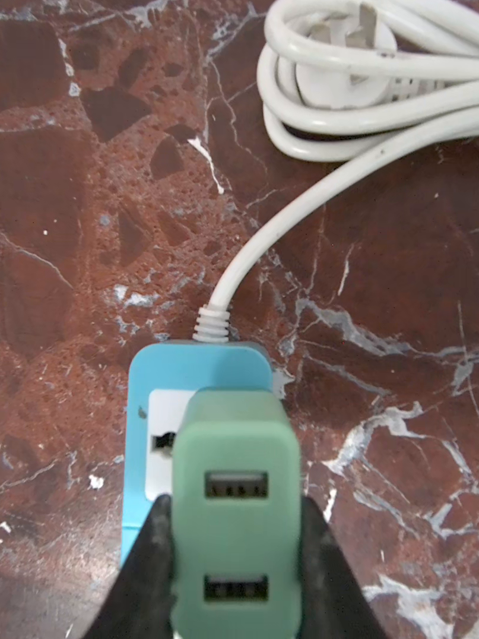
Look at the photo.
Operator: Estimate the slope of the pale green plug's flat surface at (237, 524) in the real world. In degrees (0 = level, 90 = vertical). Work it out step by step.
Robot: Normal (right, down, forward): [0.02, 0.02, -1.00]
Up: [-0.07, -0.02, -1.00]
Result: 5 degrees
